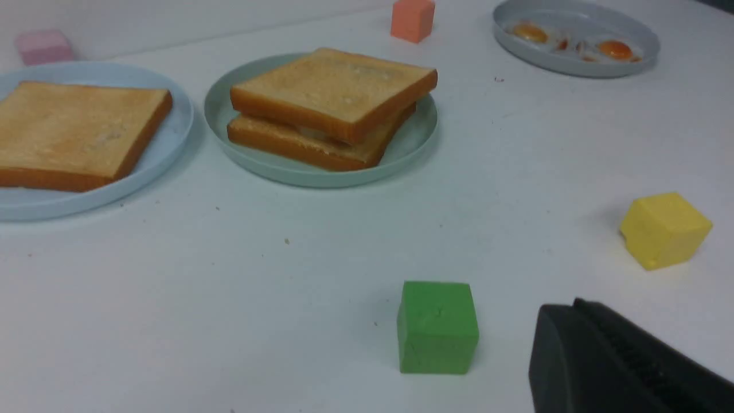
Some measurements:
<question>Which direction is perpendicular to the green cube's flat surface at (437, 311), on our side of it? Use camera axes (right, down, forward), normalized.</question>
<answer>x=0.07, y=-0.77, z=-0.64</answer>
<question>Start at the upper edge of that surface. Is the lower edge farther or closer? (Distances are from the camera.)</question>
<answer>Closer</answer>
